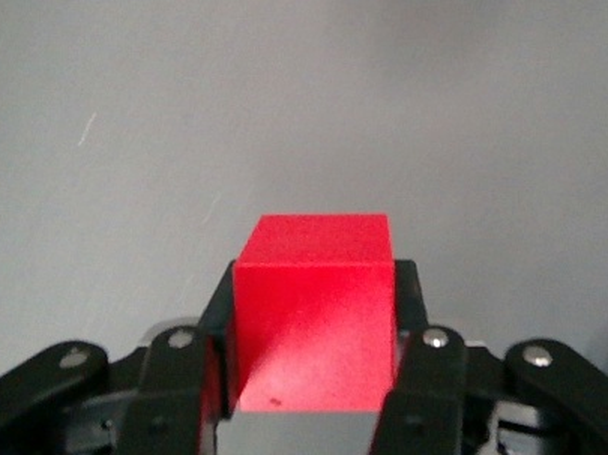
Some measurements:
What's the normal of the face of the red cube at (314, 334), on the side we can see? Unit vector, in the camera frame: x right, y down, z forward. [-0.05, 0.28, -0.96]
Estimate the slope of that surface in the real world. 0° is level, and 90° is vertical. 7 deg.
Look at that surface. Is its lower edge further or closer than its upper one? Further.
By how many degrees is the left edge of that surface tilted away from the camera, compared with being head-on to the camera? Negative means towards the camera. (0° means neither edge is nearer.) 2
